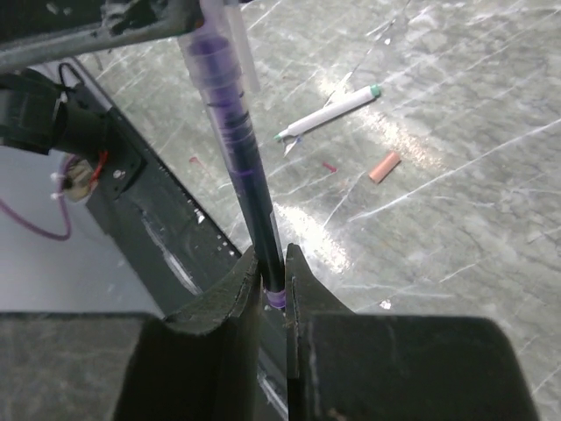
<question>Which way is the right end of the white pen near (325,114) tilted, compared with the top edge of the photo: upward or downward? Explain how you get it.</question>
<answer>Ends: right (379,87); left (275,139)
Result: Up.</answer>
